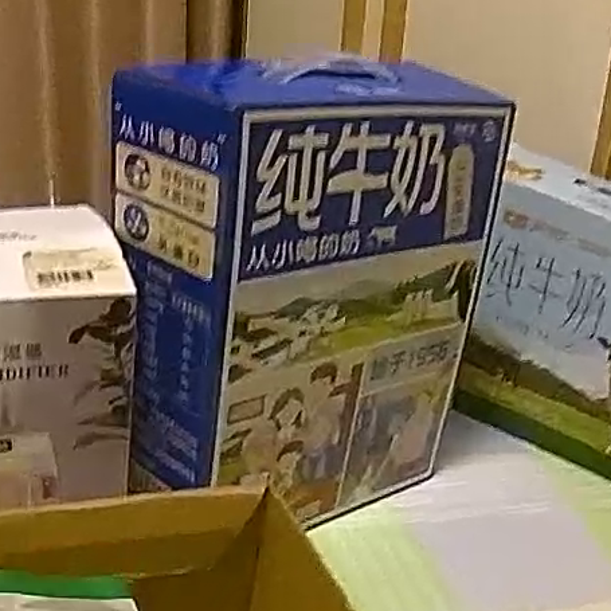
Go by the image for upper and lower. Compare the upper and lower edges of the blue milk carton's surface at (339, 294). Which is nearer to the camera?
the upper edge
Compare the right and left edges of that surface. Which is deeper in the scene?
the right edge
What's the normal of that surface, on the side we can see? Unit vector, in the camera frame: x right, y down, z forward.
x=0.69, y=0.37, z=-0.62
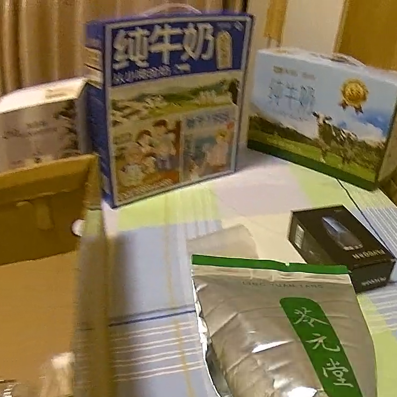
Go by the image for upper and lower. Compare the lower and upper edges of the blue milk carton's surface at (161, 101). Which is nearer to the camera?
the upper edge
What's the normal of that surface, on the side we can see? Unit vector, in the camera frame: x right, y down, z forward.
x=0.50, y=0.41, z=-0.76
